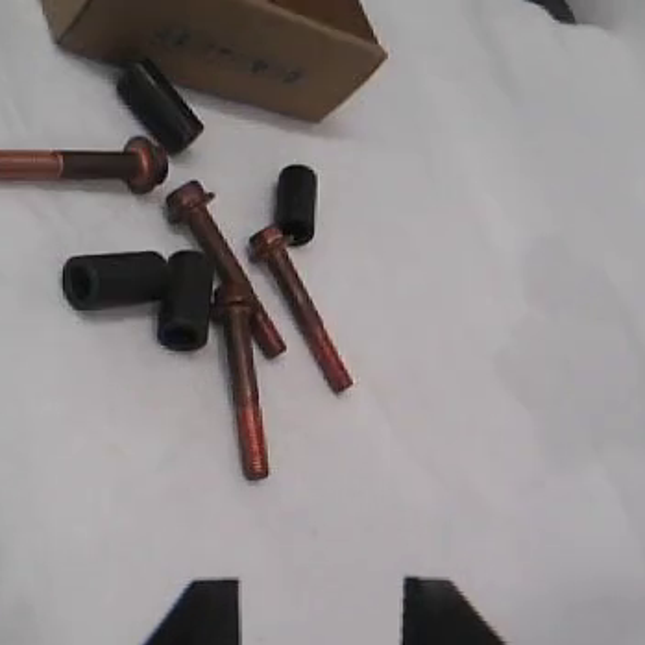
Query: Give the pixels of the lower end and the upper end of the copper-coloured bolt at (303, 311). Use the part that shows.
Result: (344, 390) and (261, 229)
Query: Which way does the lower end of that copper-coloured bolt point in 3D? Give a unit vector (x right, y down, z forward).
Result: [0.46, 0.89, -0.02]
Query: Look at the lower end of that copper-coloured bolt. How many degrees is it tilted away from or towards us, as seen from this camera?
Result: 2° towards us
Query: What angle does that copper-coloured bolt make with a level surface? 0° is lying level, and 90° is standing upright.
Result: 4°
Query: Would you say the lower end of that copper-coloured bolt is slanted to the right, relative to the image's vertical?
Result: yes
